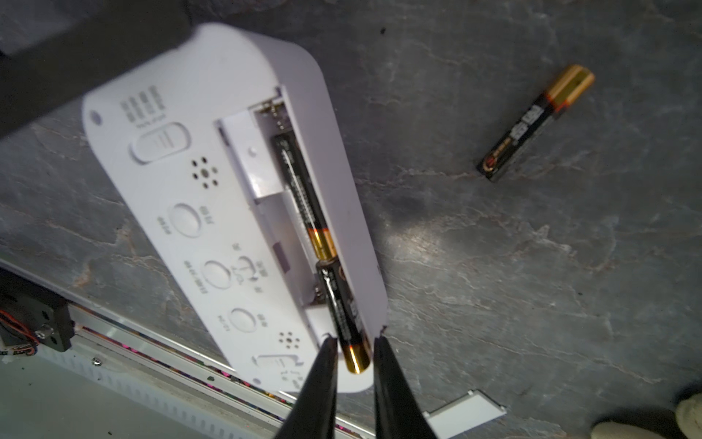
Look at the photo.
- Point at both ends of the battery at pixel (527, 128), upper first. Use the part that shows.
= (587, 68) and (482, 173)
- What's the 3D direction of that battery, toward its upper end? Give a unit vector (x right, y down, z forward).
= [0.58, -0.68, -0.45]
